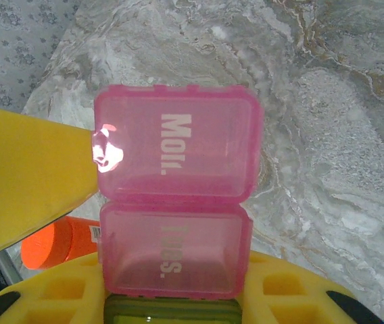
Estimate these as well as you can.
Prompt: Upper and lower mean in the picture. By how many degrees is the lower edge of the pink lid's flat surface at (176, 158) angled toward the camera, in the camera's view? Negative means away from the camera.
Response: -24

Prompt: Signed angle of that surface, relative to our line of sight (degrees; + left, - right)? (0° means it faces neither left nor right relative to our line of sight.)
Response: -1

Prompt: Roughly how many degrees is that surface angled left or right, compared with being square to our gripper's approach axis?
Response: 1 deg left

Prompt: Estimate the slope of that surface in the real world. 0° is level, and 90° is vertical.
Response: 54 deg

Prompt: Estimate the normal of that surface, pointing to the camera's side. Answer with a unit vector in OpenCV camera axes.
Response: x=0.07, y=0.42, z=-0.91

